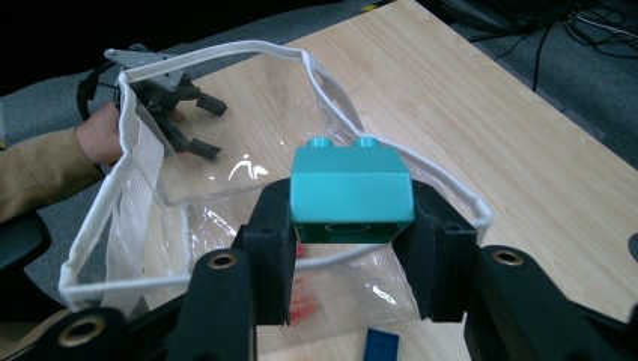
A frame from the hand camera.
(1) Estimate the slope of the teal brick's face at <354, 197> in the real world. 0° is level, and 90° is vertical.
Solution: 17 degrees
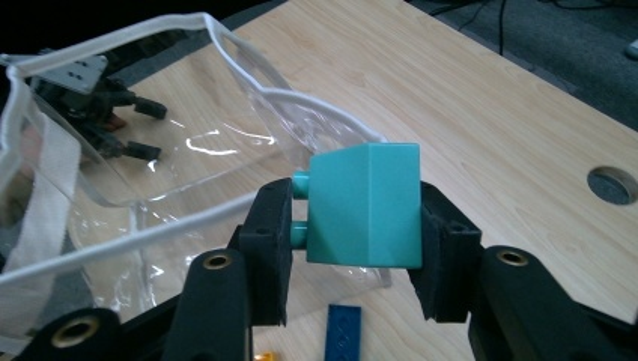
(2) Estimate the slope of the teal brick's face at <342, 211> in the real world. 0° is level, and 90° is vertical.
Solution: 37 degrees
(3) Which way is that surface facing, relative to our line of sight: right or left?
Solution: Left
